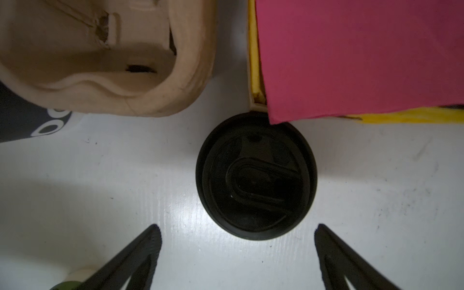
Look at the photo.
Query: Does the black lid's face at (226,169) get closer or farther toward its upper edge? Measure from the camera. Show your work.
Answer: Normal (right, down, forward): (-0.16, 0.08, -0.98)
Result: closer
